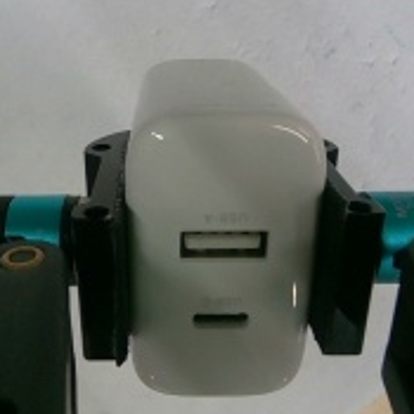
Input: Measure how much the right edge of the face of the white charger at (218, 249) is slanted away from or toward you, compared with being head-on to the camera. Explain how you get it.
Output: Normal (right, down, forward): (0.10, 0.35, -0.93)
Result: Away by 7°
